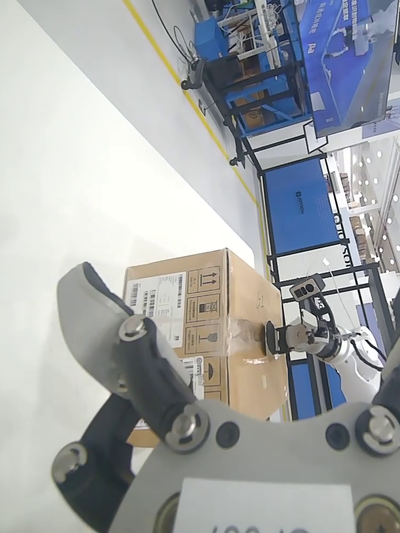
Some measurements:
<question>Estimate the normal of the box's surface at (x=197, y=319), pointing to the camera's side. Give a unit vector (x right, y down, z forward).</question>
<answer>[-0.49, -0.32, -0.81]</answer>
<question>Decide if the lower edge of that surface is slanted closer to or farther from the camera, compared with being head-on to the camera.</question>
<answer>Closer</answer>
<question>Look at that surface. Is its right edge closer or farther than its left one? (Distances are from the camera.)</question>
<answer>Closer</answer>
